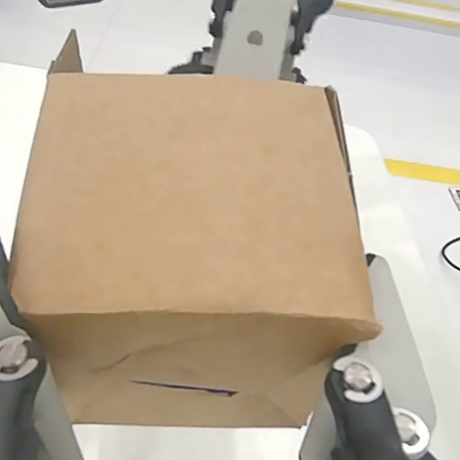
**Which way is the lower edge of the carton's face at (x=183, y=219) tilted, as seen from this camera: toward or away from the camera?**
Toward

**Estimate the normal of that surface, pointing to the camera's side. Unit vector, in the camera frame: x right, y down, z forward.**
x=0.11, y=-0.54, z=-0.84

